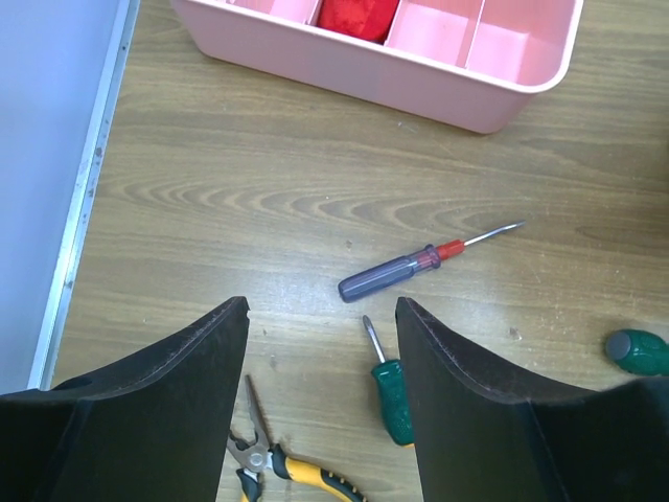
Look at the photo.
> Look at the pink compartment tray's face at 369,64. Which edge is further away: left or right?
Left.
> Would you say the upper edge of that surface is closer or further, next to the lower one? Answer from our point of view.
Closer.
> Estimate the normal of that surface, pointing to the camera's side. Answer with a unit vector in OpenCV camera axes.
x=-0.30, y=0.95, z=-0.09
